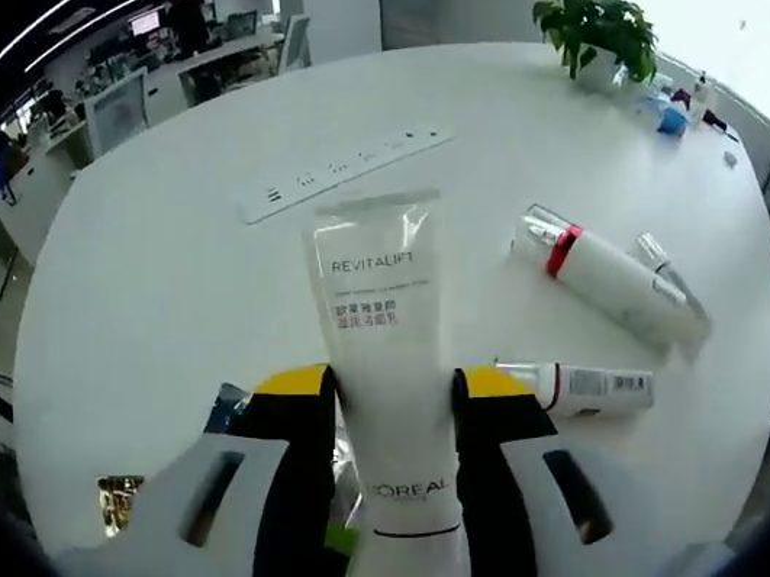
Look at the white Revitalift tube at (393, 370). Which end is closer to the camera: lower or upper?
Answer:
upper
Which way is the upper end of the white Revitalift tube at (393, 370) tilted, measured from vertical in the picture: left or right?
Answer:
left
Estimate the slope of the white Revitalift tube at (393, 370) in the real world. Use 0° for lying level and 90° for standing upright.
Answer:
46°
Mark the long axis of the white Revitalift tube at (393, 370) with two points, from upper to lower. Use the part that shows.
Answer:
(369, 198) and (421, 535)
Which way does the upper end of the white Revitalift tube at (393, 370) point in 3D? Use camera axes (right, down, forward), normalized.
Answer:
x=-0.14, y=-0.97, z=-0.18
